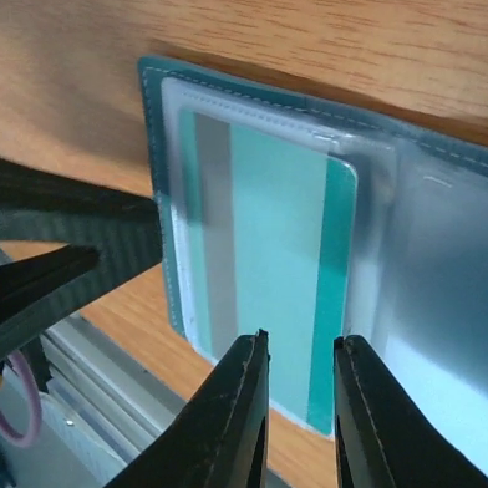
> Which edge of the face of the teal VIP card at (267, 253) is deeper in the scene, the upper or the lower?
The lower edge
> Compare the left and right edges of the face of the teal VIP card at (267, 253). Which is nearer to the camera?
The right edge
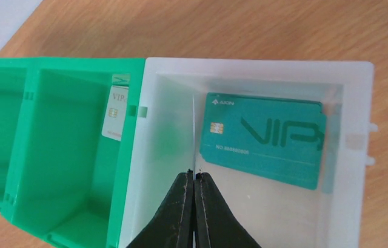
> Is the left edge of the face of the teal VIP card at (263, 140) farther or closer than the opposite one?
Farther
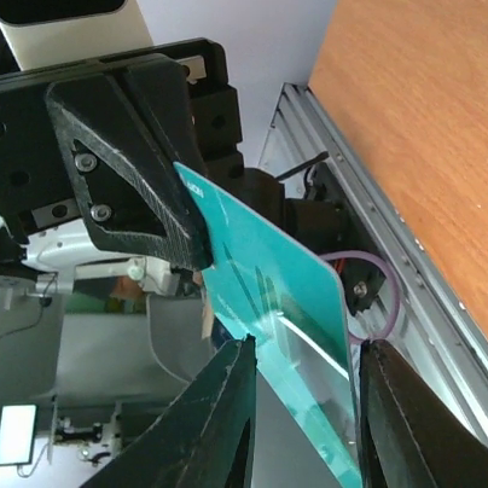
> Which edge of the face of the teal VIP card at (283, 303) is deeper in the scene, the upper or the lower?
The lower edge
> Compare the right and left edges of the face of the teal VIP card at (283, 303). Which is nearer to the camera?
The right edge
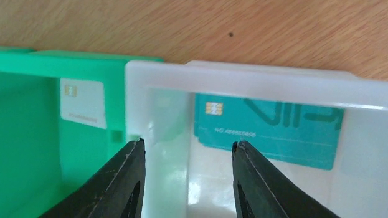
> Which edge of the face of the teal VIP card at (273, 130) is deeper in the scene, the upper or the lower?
The lower edge
